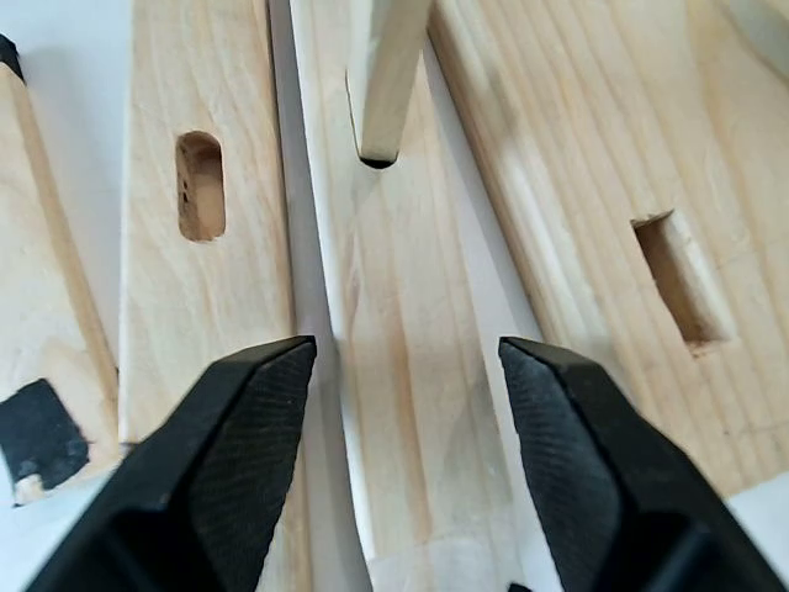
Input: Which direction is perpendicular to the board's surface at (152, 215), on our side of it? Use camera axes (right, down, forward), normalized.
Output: (0.12, -0.28, -0.95)
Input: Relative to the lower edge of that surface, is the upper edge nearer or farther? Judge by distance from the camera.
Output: Farther
